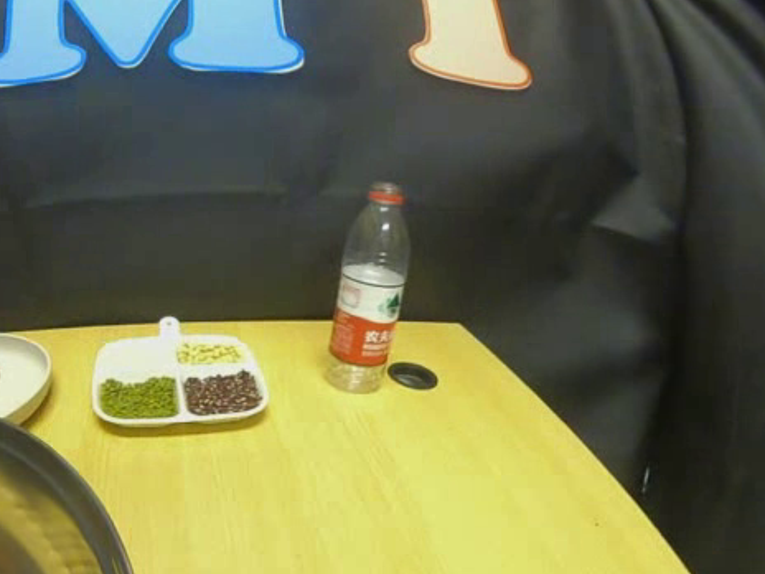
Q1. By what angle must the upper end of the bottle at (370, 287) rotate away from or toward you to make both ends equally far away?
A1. turn it 7 deg away from me

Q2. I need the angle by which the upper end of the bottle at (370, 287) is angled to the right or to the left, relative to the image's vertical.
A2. 10 deg to the right

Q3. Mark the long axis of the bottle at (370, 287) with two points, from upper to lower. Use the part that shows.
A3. (385, 182) and (350, 392)

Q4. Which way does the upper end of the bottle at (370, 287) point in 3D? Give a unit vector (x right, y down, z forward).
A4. x=0.17, y=-0.98, z=-0.11

